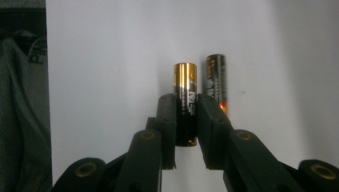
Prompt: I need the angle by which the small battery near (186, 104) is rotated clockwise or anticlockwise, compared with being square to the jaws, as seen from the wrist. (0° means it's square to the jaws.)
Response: Anticlockwise by 2 deg.

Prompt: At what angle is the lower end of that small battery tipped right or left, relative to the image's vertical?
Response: Right by 1 deg.

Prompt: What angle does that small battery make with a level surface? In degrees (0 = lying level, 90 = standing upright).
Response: 9 deg.

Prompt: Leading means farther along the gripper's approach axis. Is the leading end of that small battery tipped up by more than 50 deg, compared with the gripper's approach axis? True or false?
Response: True.

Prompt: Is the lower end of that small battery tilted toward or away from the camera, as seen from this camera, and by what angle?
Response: Away from the camera by 4 deg.

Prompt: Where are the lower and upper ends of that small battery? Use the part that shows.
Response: (187, 146) and (185, 62)

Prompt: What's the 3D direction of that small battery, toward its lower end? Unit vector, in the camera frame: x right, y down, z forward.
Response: (0.03, 1.00, 0.02)

